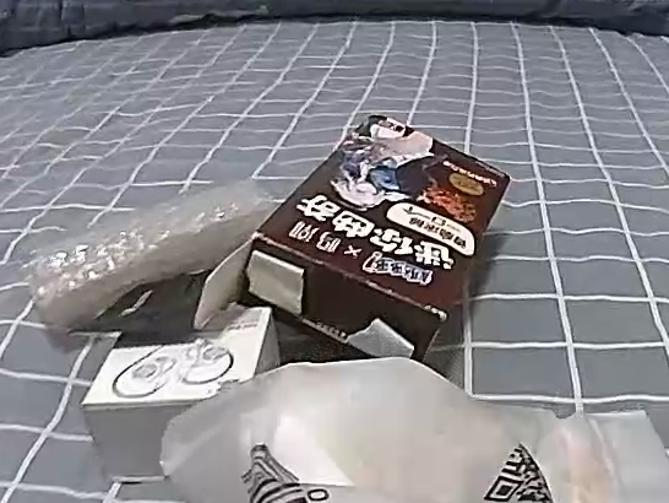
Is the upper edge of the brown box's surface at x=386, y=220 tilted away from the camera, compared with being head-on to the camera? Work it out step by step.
Normal (right, down, forward): [0.21, -0.77, -0.60]
Result: Yes
